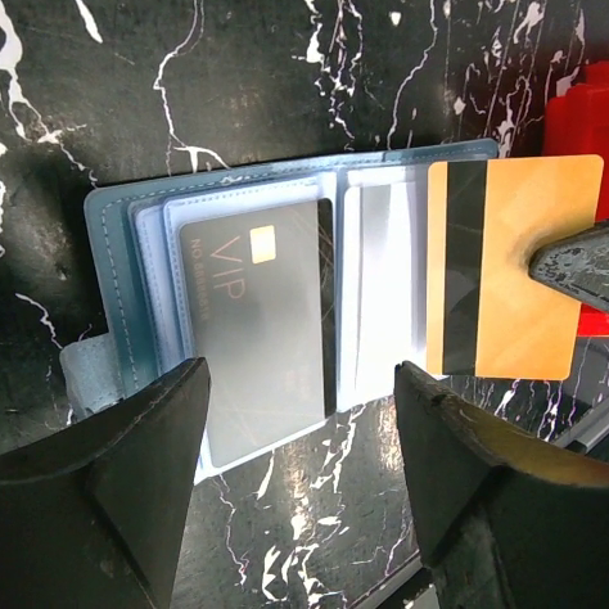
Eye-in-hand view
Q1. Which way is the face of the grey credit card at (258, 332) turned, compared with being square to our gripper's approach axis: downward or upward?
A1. up

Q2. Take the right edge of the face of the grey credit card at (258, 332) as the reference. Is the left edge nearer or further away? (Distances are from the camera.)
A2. nearer

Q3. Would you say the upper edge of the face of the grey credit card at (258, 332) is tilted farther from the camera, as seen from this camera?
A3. no

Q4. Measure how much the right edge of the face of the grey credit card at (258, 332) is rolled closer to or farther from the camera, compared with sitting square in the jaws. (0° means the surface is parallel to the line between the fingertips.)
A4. farther by 35°

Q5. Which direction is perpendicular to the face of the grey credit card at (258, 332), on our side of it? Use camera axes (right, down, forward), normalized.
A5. x=0.58, y=0.30, z=-0.76

